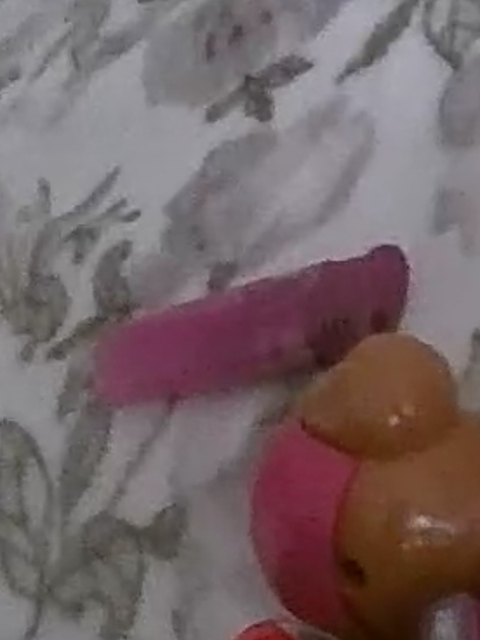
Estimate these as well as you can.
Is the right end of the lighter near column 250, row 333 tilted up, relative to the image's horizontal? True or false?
true
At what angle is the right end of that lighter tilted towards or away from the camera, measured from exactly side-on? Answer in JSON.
{"direction": "towards", "degrees": 44}
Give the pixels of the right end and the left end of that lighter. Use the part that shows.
column 413, row 286 and column 92, row 387
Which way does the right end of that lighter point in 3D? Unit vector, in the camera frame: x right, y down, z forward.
(0.71, -0.19, -0.68)
